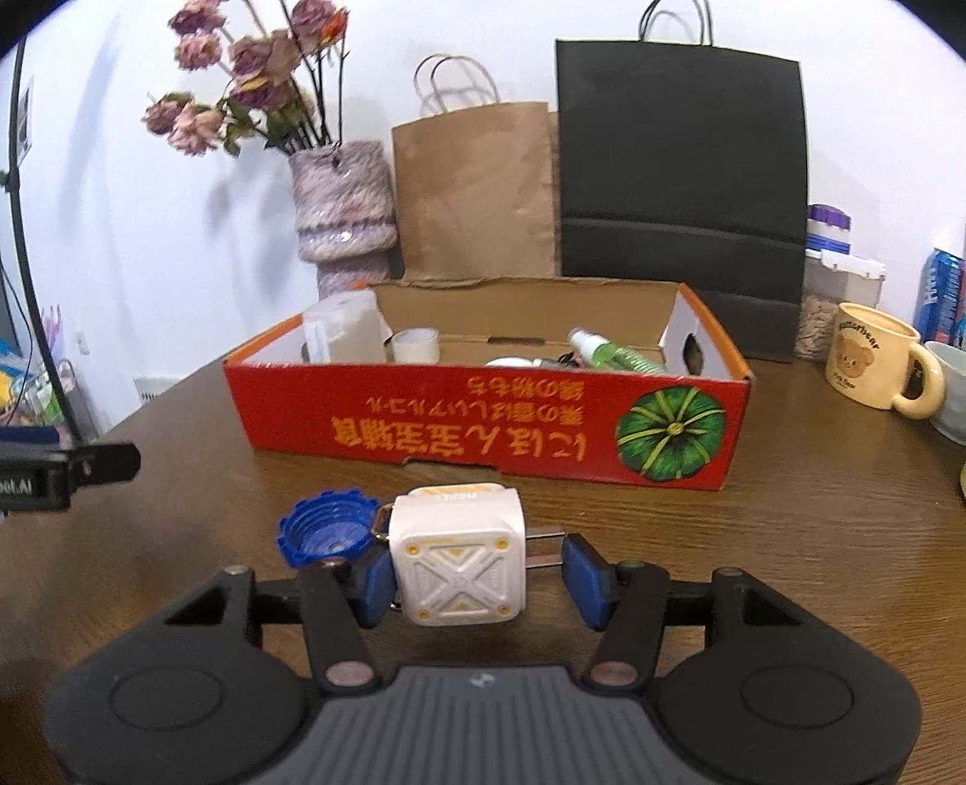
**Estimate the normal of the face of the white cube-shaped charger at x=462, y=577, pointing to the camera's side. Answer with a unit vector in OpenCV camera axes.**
[0.08, 0.19, -0.98]

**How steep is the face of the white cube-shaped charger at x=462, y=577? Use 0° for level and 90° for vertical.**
75 degrees

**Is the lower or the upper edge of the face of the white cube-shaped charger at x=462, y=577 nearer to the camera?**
upper

